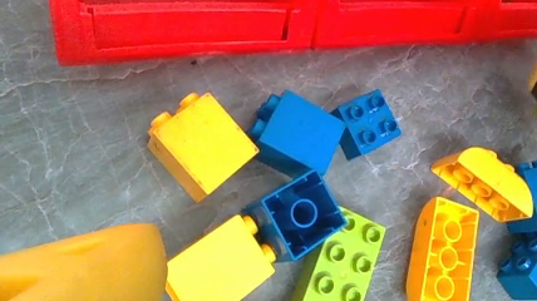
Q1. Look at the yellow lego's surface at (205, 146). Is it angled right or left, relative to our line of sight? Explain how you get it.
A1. Normal (right, down, forward): x=0.26, y=-0.21, z=-0.94
Result: Right.

